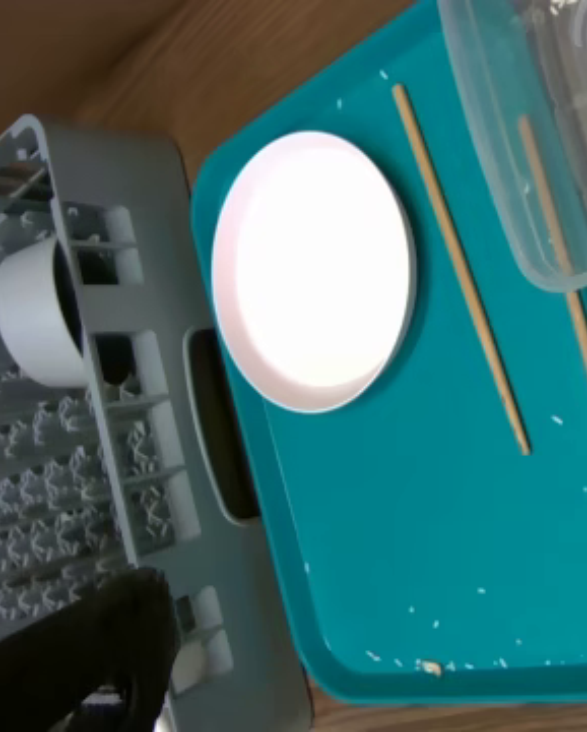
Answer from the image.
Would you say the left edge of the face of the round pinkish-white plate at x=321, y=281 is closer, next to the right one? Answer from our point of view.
No.
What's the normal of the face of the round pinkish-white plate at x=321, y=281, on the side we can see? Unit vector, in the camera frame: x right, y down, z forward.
(-0.73, 0.07, -0.68)
